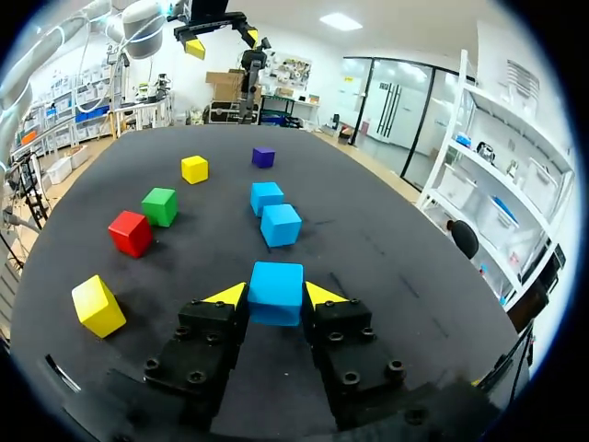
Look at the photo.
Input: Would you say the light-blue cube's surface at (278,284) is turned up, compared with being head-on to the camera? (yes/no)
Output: Yes.
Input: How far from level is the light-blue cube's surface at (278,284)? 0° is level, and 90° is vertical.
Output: 13°.
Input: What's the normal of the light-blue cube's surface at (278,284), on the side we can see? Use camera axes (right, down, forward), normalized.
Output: x=0.01, y=-0.83, z=-0.56
